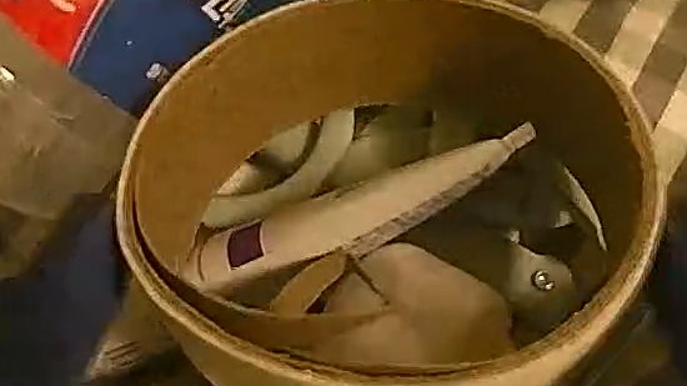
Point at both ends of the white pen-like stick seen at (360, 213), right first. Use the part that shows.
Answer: (537, 138) and (181, 280)
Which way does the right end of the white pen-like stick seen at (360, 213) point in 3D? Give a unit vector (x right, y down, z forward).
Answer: (0.91, -0.37, -0.16)
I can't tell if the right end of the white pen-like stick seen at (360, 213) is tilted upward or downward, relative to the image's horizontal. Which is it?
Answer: up
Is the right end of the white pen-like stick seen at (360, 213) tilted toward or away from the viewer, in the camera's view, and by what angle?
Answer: 9 deg toward
